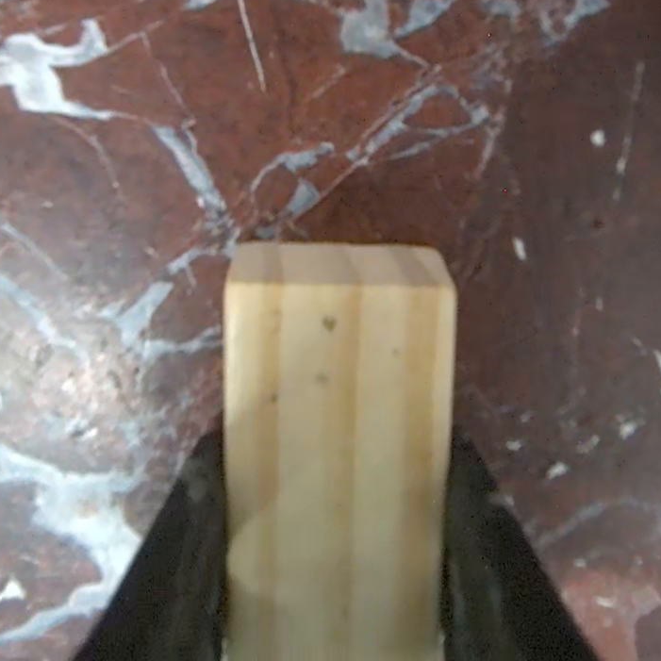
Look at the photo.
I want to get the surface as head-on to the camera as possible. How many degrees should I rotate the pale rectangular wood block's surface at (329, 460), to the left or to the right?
Turn it left by 1 degree
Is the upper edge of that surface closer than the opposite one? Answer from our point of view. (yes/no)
Yes
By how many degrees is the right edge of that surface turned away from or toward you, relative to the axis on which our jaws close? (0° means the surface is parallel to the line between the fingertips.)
0 degrees
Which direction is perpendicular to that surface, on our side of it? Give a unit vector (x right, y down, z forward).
(0.02, 0.39, -0.92)
